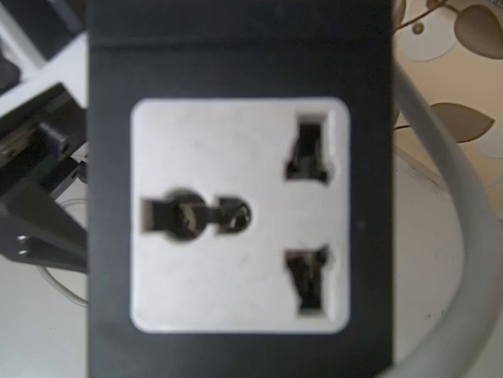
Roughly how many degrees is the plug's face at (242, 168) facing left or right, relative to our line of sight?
right by 1°
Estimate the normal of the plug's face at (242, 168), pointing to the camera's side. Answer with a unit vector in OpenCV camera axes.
[0.04, -0.13, -0.99]
